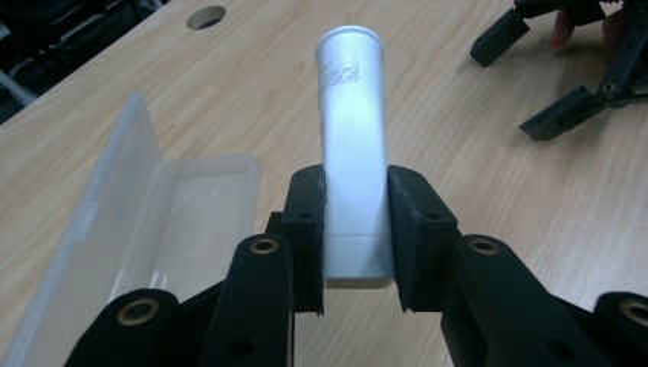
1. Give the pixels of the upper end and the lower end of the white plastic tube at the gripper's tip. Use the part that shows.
348,26 and 357,287
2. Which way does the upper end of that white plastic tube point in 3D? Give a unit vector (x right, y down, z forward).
[0.00, -0.94, 0.34]
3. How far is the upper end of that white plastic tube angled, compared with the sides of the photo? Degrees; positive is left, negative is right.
2
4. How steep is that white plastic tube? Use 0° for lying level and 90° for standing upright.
13 deg.
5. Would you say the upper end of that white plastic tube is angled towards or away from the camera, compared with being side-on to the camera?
Away.
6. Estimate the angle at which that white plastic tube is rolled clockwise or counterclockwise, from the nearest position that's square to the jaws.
0 deg.
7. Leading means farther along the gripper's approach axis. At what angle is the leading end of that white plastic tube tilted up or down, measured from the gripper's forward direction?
53 deg up.
